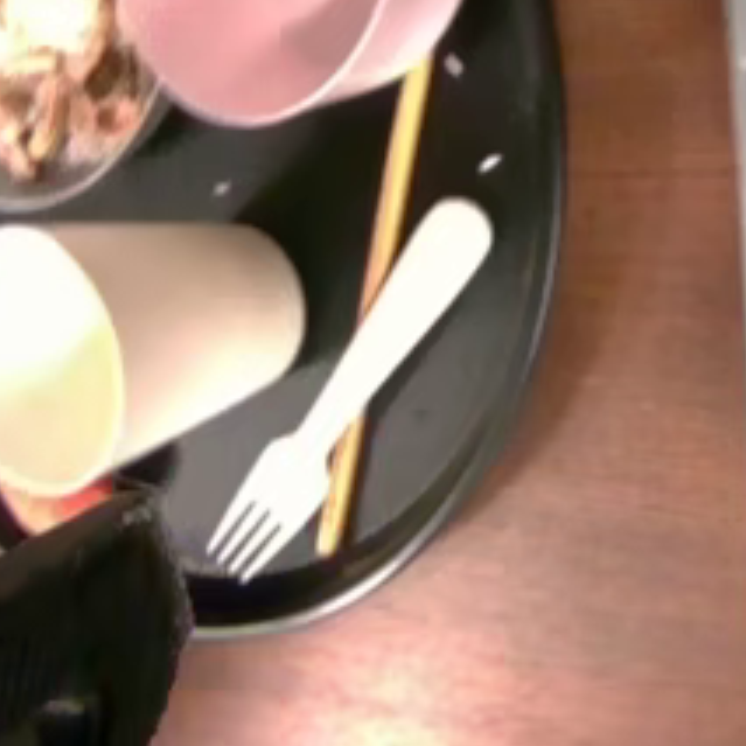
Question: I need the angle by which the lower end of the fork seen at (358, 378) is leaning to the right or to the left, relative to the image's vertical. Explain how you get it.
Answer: Ends: lower (225, 571); upper (477, 206)
Result: Left by 35 degrees

